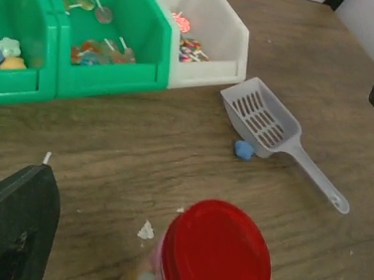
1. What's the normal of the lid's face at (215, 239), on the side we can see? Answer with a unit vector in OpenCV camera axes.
x=0.42, y=-0.52, z=-0.74
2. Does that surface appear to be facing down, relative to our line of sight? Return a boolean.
false
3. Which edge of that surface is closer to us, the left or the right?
left
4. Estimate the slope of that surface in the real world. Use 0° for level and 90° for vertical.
2°
